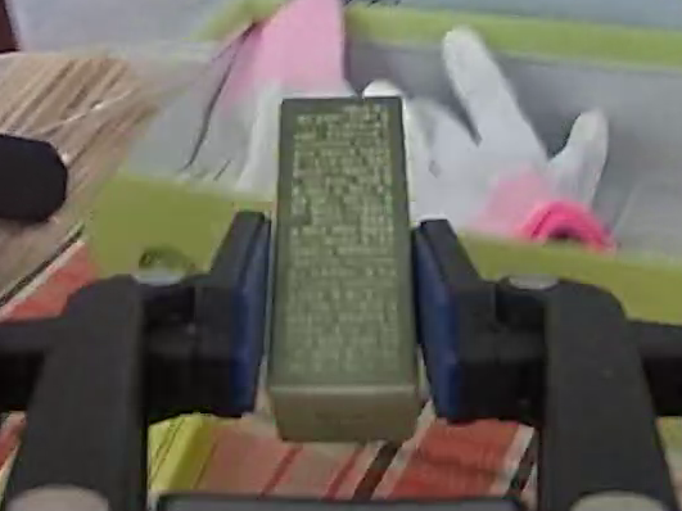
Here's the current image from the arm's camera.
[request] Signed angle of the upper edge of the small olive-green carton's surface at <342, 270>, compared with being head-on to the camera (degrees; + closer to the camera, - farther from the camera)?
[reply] -28
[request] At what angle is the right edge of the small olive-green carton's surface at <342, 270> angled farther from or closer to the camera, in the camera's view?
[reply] 7° closer
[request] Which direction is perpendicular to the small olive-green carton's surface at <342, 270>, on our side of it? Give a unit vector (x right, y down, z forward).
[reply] x=-0.11, y=-0.47, z=-0.87
